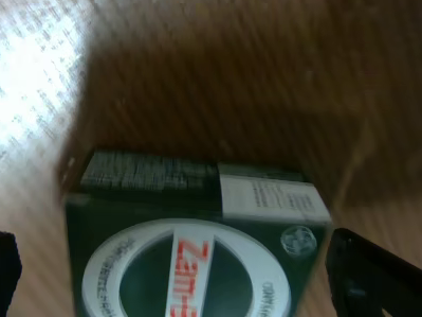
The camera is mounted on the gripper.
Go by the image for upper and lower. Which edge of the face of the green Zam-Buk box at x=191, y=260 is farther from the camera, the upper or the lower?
lower

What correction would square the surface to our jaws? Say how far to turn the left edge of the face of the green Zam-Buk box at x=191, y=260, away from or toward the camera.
turn it toward the camera by 4°

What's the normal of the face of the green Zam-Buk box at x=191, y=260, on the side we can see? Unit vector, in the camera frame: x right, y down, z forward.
[0.05, 0.49, -0.87]

